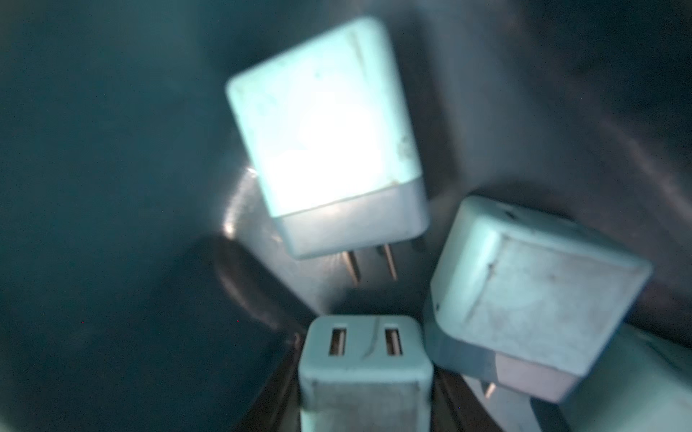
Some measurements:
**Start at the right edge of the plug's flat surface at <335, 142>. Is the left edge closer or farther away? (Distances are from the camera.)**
farther away

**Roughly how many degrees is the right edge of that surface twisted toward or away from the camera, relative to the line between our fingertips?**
toward the camera by 8 deg

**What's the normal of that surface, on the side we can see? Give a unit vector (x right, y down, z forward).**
[-0.18, 0.32, -0.93]

